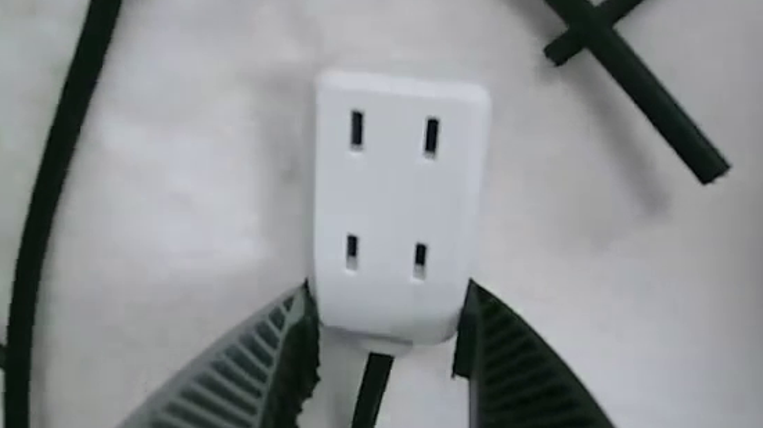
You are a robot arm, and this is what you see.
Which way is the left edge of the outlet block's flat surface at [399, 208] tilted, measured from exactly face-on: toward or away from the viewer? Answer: Away
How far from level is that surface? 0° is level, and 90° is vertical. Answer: 8°
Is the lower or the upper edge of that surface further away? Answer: Lower
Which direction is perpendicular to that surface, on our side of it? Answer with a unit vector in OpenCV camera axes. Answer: [-0.16, 0.43, -0.89]
